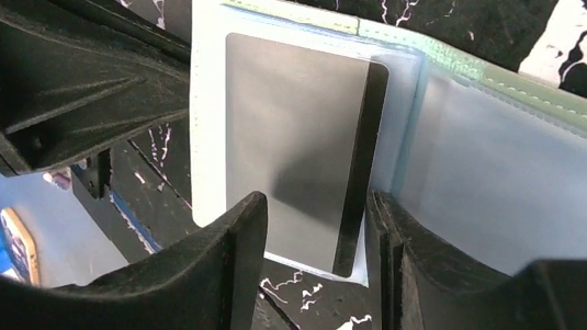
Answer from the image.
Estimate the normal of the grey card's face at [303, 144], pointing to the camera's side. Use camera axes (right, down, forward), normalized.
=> x=-0.43, y=0.43, z=-0.79
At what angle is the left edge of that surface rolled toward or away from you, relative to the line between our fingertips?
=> away by 22 degrees
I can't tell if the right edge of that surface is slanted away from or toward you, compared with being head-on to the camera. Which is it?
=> toward
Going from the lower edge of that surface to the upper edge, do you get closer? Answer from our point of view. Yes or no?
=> yes
